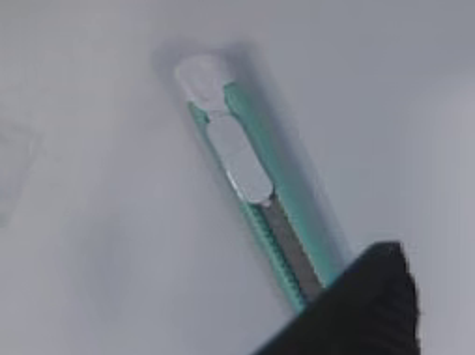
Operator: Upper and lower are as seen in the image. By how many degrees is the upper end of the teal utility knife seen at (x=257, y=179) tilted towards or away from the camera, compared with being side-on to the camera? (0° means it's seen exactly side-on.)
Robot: 0°
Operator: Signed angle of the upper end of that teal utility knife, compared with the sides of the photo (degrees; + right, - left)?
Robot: -28
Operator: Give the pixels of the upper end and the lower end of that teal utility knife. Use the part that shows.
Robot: (x=193, y=56) and (x=320, y=299)
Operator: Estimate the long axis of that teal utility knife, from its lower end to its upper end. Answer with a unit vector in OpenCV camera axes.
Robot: [-0.45, -0.89, 0.01]
